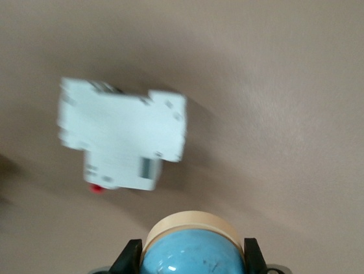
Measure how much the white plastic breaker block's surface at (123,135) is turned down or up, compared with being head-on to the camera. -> Down by 11 degrees.
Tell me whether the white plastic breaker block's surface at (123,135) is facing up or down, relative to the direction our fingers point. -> Down.
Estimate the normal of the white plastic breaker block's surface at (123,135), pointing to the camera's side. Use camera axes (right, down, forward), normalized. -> (-0.05, 0.19, -0.98)
